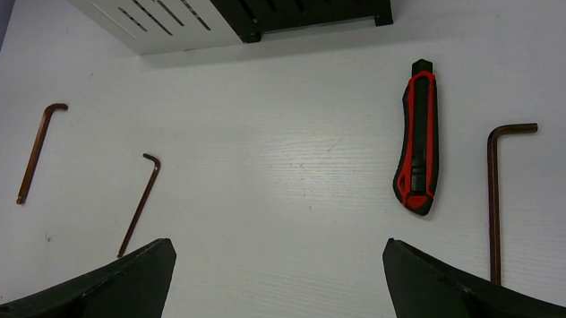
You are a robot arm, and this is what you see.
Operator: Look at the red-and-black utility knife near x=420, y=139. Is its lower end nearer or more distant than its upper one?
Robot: Nearer.
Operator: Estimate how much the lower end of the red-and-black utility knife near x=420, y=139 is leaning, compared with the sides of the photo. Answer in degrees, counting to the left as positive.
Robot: 4
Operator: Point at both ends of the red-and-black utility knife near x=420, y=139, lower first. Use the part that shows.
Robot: x=414, y=214 and x=425, y=59
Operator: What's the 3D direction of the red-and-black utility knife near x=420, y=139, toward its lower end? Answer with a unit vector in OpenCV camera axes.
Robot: [-0.14, 0.95, -0.28]
